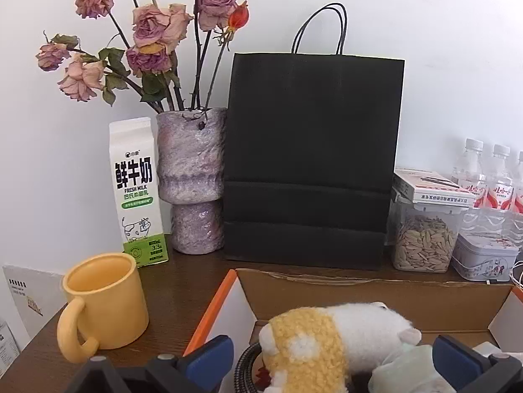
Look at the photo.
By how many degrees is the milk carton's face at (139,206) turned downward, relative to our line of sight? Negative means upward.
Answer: 13
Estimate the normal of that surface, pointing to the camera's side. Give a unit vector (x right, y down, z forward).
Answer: x=0.43, y=0.21, z=-0.88
